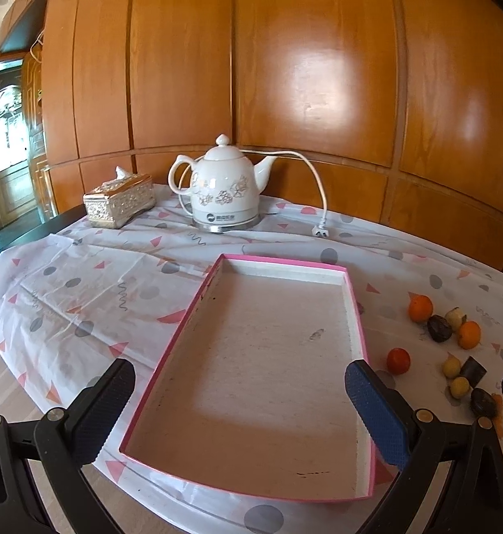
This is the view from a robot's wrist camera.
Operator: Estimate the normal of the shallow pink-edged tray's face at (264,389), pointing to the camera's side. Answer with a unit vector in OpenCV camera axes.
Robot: [0.01, -0.85, -0.53]
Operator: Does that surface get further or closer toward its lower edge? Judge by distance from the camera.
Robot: closer
